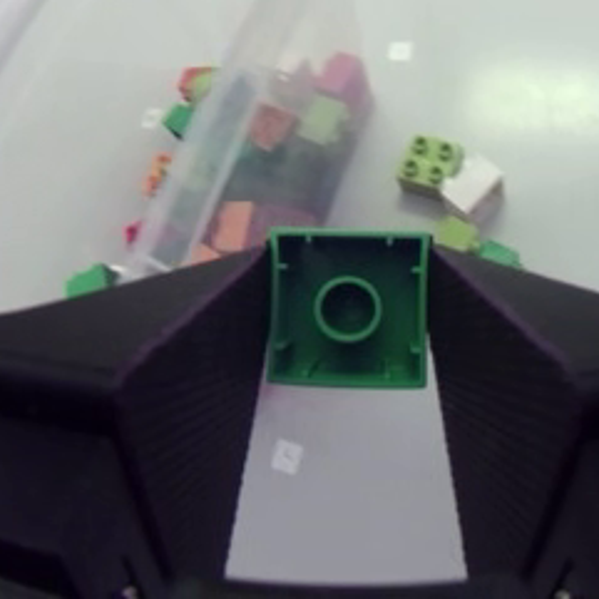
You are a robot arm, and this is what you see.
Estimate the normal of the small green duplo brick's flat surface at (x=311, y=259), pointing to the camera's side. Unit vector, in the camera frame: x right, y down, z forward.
[-0.10, 0.23, -0.97]

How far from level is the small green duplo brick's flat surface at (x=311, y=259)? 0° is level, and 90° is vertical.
31°

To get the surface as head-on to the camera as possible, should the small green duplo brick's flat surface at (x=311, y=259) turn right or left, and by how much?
turn it 5° right

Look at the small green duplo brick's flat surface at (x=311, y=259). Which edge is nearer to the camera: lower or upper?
upper

